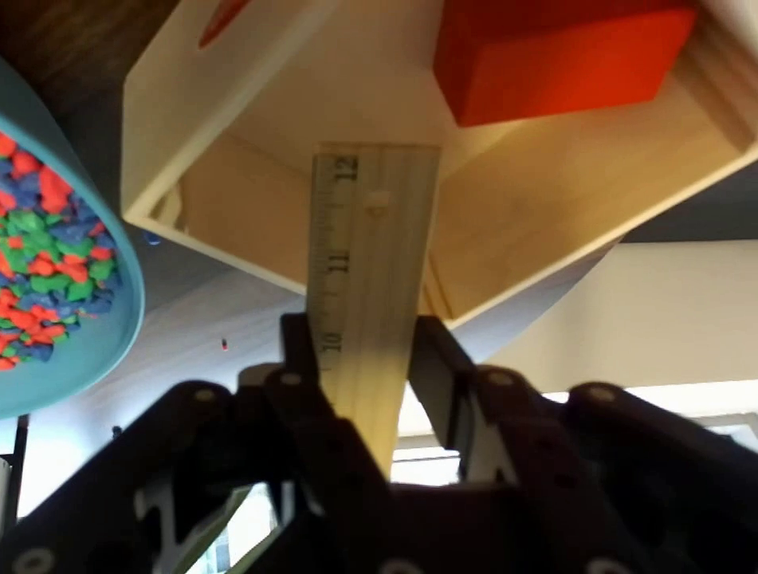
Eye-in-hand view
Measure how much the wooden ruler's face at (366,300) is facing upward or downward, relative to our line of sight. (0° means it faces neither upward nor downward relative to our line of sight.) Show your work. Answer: Normal (right, down, forward): [0.18, 0.45, -0.87]
Result: 28° down
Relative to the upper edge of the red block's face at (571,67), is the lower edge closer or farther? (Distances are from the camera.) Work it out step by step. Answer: Normal (right, down, forward): [0.21, 0.79, -0.58]
Result: farther
